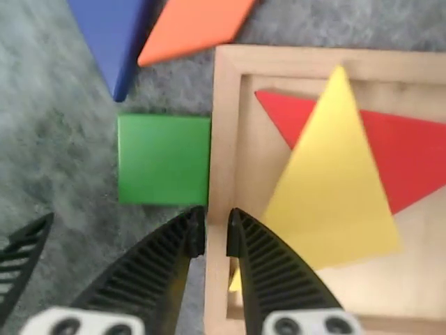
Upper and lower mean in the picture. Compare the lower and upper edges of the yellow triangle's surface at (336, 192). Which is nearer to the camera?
Upper
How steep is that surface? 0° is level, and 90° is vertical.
13 degrees
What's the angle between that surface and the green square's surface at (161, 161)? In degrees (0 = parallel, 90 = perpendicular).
13 degrees
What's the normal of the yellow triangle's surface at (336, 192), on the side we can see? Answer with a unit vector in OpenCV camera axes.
[-0.19, 0.40, -0.90]
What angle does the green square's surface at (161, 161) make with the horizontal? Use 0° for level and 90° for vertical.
2 degrees
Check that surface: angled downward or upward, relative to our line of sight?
Down
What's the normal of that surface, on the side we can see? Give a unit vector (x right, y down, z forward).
[-0.06, 0.23, -0.97]
